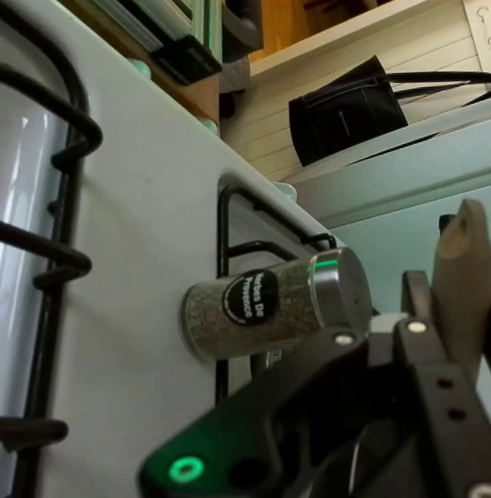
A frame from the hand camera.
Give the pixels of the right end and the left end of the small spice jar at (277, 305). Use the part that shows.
(366, 279) and (182, 332)

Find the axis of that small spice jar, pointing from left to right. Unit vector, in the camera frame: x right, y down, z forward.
x=0.84, y=-0.29, z=-0.46

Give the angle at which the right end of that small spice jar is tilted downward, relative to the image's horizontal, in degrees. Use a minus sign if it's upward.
-16

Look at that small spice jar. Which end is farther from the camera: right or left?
left

